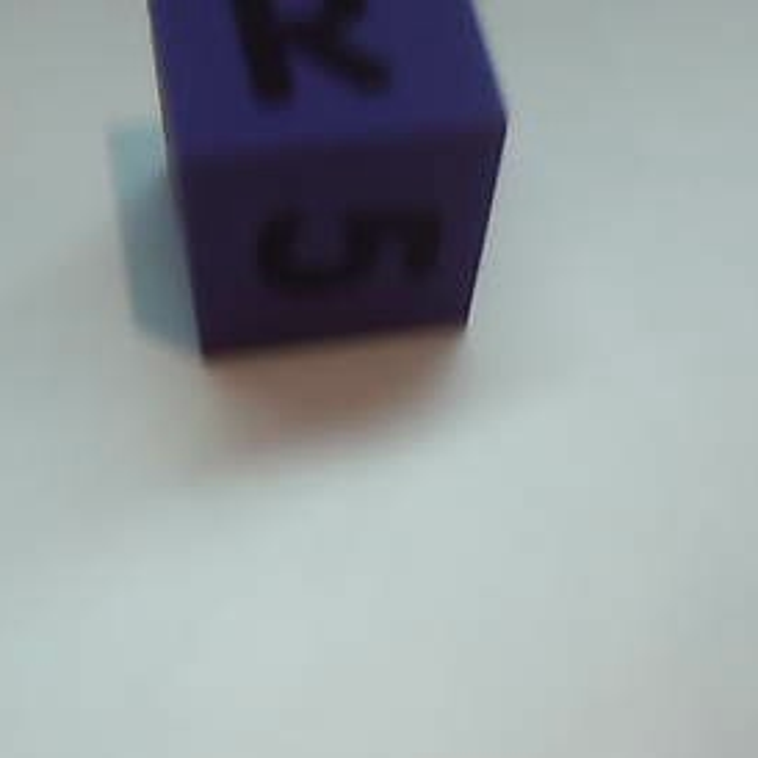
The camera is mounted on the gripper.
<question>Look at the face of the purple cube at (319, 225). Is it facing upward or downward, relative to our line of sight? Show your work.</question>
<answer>Normal (right, down, forward): [0.19, 0.80, -0.57]
Result: Down.</answer>
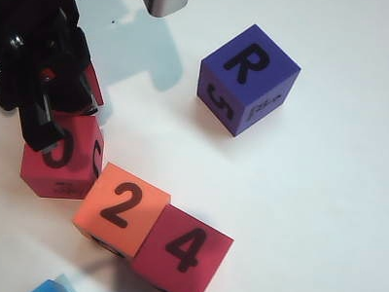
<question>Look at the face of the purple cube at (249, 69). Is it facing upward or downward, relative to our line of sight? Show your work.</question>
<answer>Normal (right, down, forward): [0.06, -0.39, -0.92]
Result: Up.</answer>
